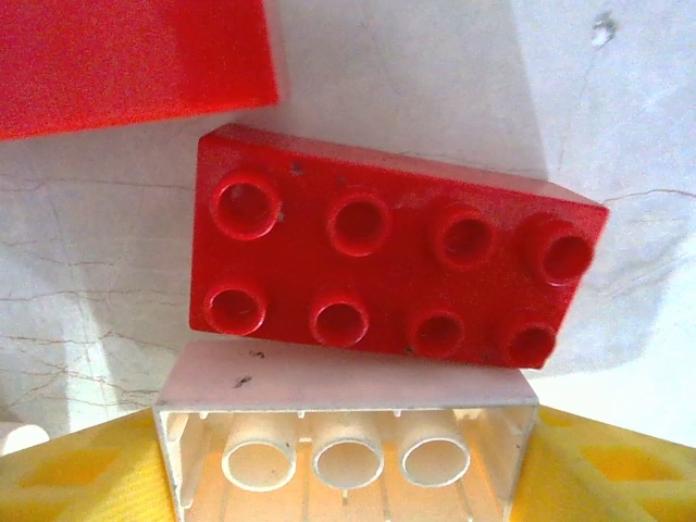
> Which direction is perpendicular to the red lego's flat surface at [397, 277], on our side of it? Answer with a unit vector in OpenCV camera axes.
[0.09, 0.39, -0.92]
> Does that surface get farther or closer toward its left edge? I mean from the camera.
closer
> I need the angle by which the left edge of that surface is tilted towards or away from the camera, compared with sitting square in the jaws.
towards the camera by 4°
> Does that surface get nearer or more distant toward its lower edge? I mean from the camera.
more distant
